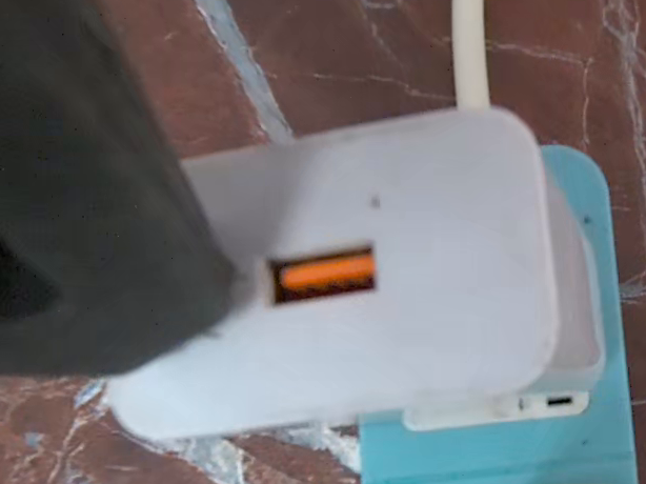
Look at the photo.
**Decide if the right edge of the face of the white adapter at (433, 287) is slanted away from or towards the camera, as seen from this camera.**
Towards the camera

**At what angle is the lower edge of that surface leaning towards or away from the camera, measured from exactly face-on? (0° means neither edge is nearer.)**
Towards the camera by 8°

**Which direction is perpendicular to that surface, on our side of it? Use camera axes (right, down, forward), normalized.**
(-0.42, -0.19, -0.89)

